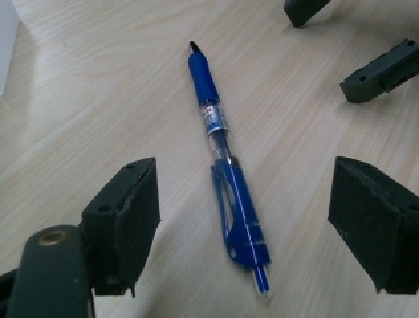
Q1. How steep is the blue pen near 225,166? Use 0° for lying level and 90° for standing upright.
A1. 0°

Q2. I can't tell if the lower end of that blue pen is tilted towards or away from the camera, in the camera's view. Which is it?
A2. Towards

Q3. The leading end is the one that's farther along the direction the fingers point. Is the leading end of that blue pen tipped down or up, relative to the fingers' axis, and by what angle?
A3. Up by 42°

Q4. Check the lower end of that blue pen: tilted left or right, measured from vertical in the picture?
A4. Right

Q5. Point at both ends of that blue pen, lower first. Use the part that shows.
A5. 258,295 and 193,40

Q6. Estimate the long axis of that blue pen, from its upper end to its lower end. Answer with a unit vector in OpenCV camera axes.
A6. (0.19, 0.84, -0.50)

